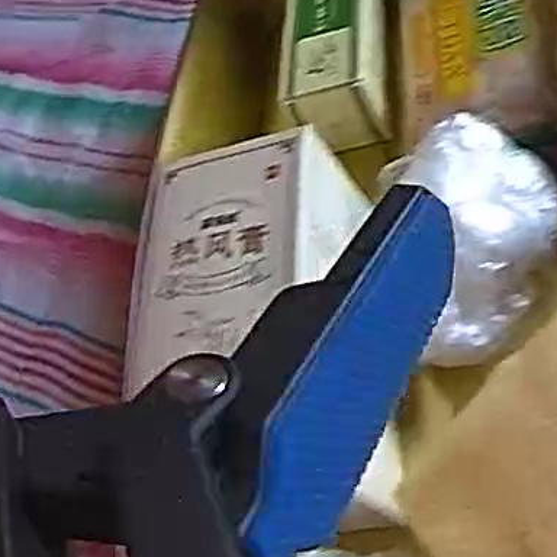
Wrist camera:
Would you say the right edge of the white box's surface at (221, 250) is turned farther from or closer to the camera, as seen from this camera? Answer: closer
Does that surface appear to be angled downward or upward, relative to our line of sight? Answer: up
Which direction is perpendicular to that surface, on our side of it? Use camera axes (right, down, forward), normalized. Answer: [-0.47, -0.49, -0.73]
